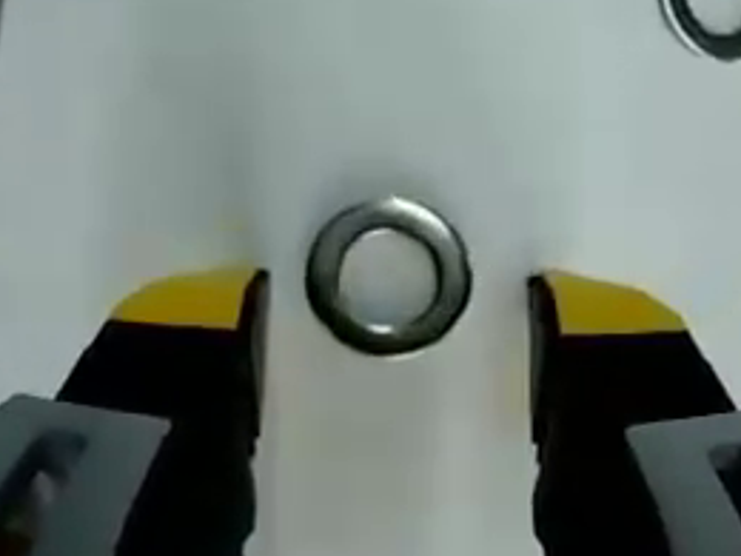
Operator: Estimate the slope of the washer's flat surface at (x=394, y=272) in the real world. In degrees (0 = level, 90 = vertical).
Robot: 1 degree
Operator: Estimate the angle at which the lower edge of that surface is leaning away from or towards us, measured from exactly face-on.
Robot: away by 5 degrees
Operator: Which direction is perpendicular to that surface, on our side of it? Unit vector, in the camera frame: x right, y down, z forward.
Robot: x=-0.03, y=0.09, z=-1.00
